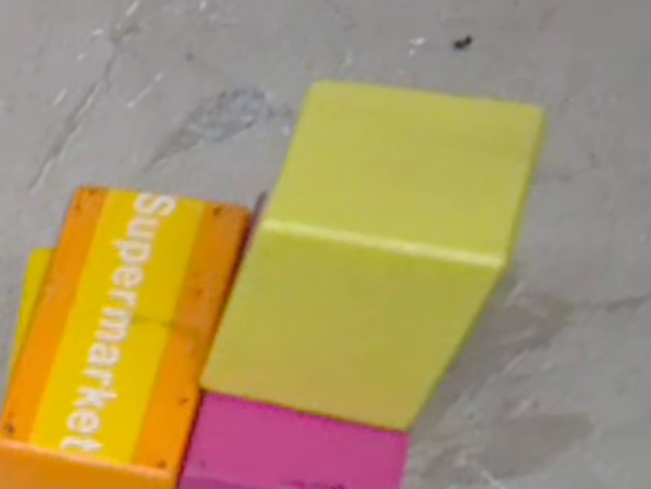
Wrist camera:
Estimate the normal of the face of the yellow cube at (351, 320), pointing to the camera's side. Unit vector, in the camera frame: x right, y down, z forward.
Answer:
[-0.12, 0.61, -0.78]
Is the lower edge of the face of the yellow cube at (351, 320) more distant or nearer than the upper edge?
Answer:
More distant
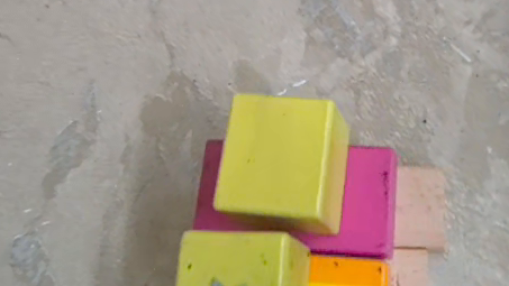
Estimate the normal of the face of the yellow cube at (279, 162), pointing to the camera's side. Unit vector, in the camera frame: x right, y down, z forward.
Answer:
[-0.25, -0.24, -0.94]
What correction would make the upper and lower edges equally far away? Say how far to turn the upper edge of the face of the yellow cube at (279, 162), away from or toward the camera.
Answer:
Turn it toward the camera by 13°
